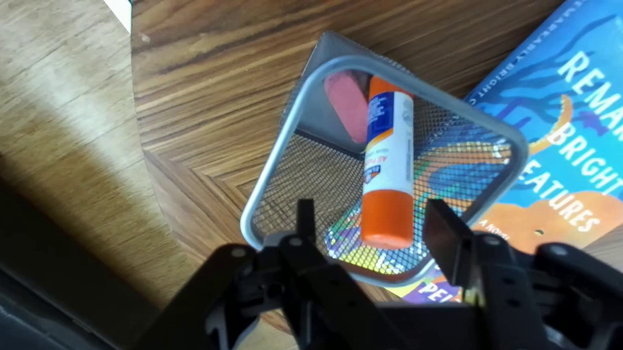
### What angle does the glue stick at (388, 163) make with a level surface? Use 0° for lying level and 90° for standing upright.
54 degrees

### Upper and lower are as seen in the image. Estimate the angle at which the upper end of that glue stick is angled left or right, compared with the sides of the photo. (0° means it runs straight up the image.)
Right by 2 degrees

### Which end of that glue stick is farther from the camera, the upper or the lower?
The upper end

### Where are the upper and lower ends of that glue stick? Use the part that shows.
(391, 75) and (386, 248)

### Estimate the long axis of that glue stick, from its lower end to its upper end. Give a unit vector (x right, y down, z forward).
(0.10, -0.92, 0.37)

